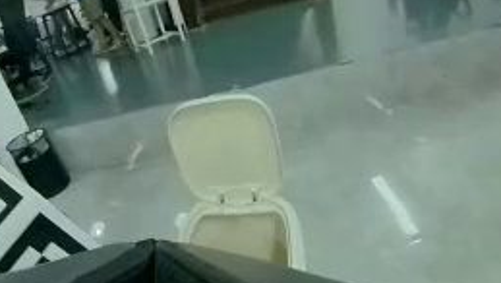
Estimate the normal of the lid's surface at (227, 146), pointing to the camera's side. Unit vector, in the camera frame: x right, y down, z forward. x=-0.01, y=0.62, z=-0.78
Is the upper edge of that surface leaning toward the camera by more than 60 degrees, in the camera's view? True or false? false
